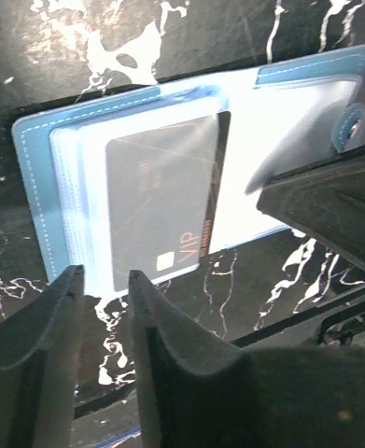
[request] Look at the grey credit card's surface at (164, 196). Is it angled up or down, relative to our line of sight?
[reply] Down.
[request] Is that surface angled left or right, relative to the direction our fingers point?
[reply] Right.
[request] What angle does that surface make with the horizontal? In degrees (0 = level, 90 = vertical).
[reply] 2 degrees.
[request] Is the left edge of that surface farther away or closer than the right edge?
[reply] Closer.
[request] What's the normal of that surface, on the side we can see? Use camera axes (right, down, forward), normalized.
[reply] [0.46, 0.59, -0.66]
